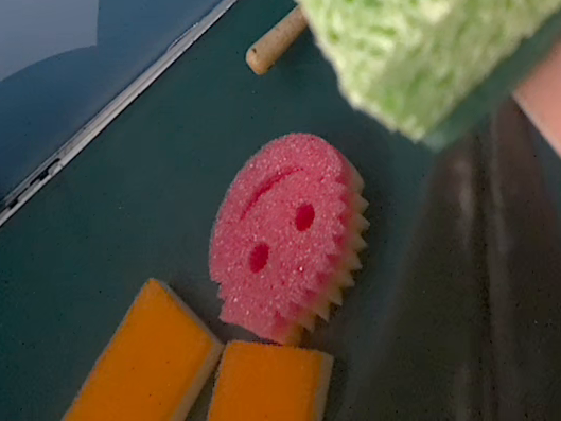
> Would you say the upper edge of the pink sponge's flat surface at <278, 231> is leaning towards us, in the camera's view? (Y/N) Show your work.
Normal (right, down, forward): x=-0.55, y=-0.25, z=-0.80
Result: N
